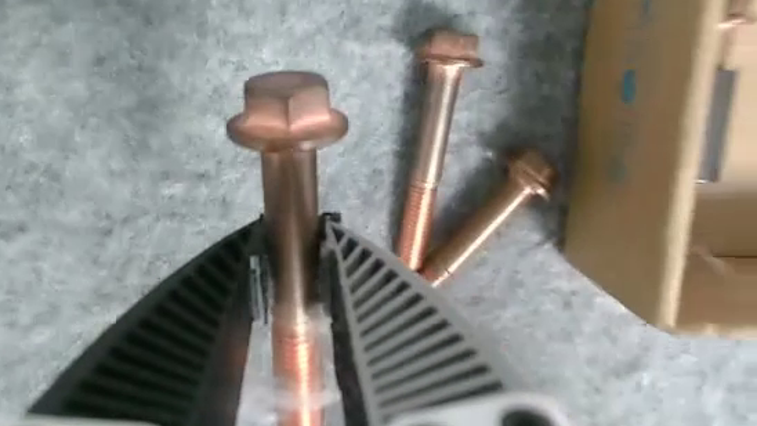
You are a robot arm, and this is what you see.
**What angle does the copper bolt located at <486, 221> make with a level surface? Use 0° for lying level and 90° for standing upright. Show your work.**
Ends: left <427, 279>; right <547, 160>
Axis, right to left (right, down, forward): x=-0.67, y=0.71, z=0.22
Up: x=0.17, y=0.26, z=-0.95
Result: 8 deg

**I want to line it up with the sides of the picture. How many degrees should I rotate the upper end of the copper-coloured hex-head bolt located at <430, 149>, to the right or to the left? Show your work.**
Ends: upper <453, 30>; lower <407, 268>
Result: Turn it left by 11 deg

